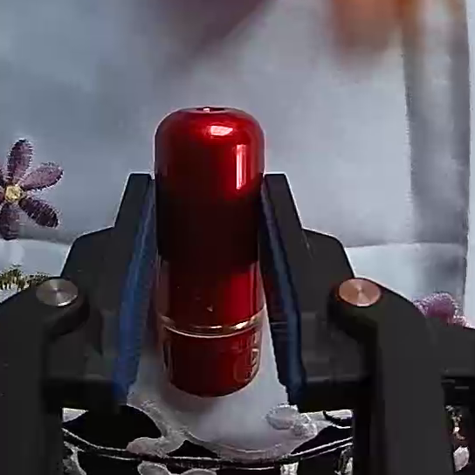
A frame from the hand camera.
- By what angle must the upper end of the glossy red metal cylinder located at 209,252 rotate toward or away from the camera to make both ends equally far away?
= Turn it away from the camera by 26°
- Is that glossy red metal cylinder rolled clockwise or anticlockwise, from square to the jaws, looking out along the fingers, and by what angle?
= 0°
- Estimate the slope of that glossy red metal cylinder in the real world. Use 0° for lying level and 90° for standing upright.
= 12°
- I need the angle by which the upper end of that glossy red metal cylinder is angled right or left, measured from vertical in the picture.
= Right by 1°
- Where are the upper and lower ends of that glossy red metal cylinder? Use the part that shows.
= 211,107 and 207,396
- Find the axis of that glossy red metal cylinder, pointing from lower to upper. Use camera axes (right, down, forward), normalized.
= (0.02, -0.92, -0.38)
